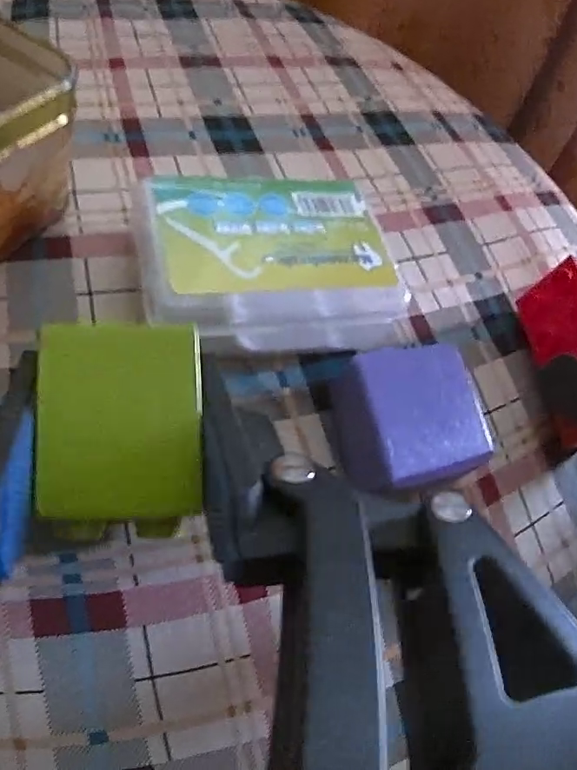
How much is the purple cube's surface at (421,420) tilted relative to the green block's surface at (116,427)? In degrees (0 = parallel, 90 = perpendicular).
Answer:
20 degrees.
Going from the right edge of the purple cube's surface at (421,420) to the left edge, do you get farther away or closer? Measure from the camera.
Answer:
Closer.
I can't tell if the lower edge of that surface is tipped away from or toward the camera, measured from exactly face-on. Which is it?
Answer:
Toward.
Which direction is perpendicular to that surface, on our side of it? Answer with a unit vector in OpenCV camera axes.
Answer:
x=0.37, y=-0.44, z=-0.82
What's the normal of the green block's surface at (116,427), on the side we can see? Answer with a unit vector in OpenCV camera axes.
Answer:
x=0.28, y=-0.12, z=-0.95
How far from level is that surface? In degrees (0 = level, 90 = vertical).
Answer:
19 degrees.
